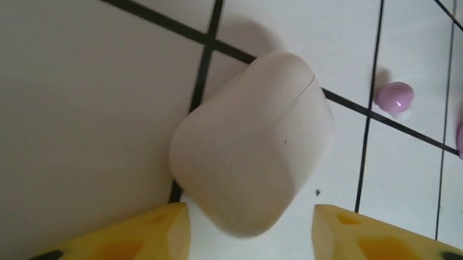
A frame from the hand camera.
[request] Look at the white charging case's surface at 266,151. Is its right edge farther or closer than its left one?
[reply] farther
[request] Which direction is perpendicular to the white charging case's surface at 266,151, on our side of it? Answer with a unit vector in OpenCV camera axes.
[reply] (0.57, 0.01, -0.82)
